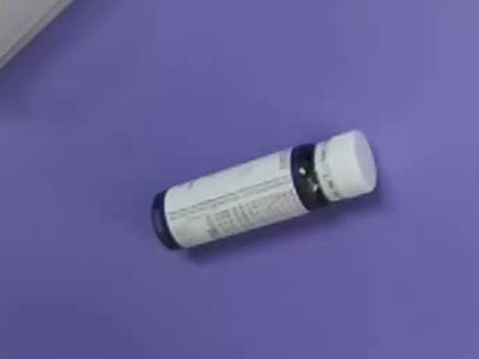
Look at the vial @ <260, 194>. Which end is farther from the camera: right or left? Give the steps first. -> Ends: left <153, 228>; right <373, 156>
Axis, right to left (right, down, forward): x=-0.90, y=0.29, z=0.32
Result: the left end
